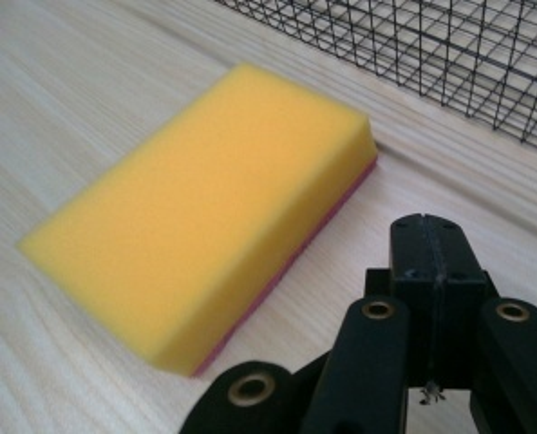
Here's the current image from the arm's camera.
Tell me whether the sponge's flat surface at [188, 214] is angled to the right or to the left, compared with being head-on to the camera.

left

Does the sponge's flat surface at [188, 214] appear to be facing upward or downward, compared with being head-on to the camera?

up

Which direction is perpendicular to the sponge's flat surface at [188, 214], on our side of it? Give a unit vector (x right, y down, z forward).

x=-0.31, y=-0.49, z=-0.81

